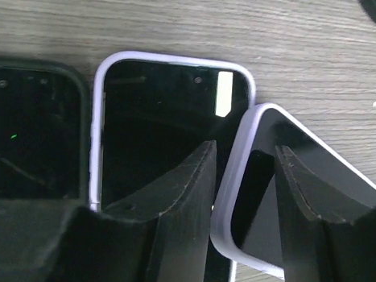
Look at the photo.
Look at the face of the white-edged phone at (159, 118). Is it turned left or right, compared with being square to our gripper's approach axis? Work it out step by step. Normal (right, down, forward): [0.21, 0.25, -0.95]
Fingers: [0.12, -0.81, 0.57]
Result: right
